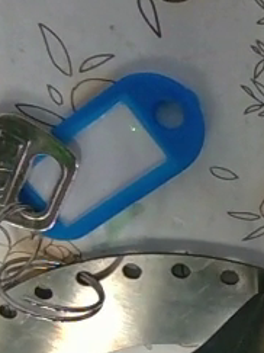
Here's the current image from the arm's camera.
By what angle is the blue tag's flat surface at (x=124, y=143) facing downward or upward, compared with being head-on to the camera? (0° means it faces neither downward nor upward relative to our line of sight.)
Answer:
downward by 24°
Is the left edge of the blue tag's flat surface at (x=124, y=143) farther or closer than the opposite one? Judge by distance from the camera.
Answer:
farther
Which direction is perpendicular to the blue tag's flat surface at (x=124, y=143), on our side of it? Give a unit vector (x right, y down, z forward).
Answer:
(-0.23, 0.45, -0.87)
